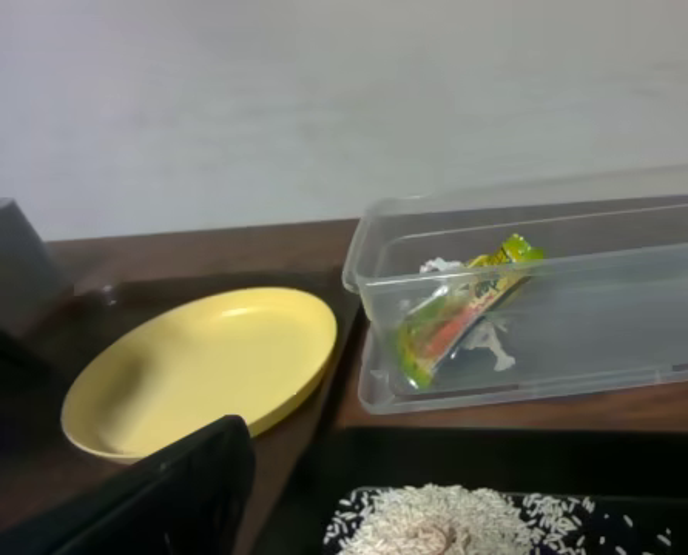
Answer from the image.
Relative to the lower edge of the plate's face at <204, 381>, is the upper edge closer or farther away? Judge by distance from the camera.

Farther away.

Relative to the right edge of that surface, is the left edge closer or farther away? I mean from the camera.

Farther away.

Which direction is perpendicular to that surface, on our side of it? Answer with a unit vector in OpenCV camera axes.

[-0.23, -0.85, -0.48]

